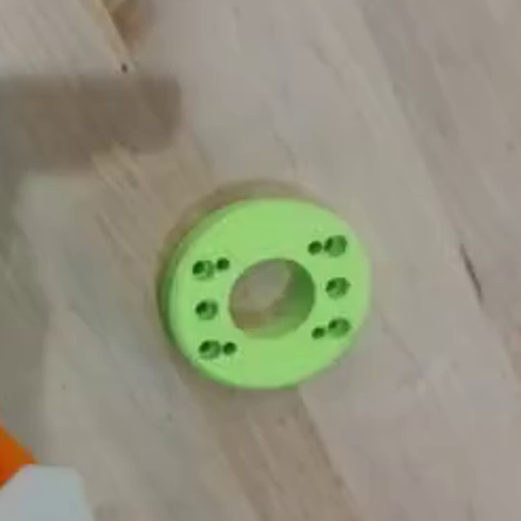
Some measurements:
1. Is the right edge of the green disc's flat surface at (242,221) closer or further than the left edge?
Further
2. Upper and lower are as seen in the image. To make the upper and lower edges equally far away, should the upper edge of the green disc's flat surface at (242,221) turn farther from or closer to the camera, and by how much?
Turn it farther from the camera by 8 degrees
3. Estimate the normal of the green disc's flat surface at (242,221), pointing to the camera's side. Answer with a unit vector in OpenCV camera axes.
[0.39, 0.17, -0.90]
